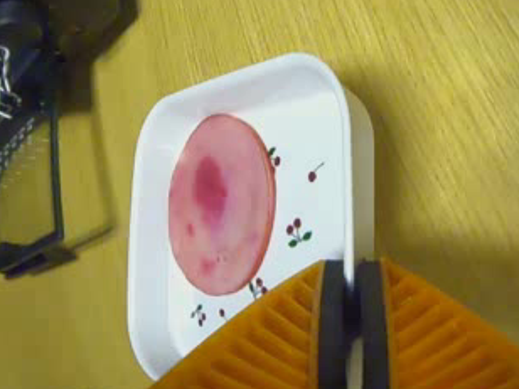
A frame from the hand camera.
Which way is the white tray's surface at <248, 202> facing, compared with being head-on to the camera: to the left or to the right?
Left

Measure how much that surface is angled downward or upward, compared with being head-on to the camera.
Up by 7°

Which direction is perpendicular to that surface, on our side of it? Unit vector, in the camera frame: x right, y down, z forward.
[-0.73, -0.09, -0.68]

